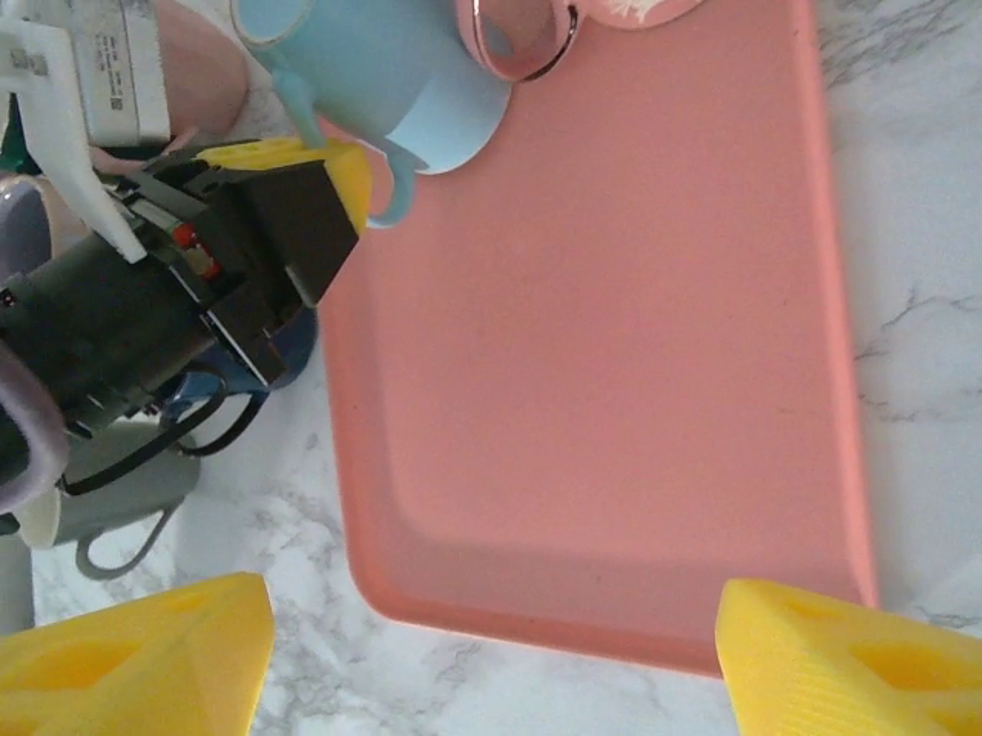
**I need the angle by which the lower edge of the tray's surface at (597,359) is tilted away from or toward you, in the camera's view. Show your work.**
Normal (right, down, forward): (-0.55, 0.05, -0.83)
Result: away by 2 deg

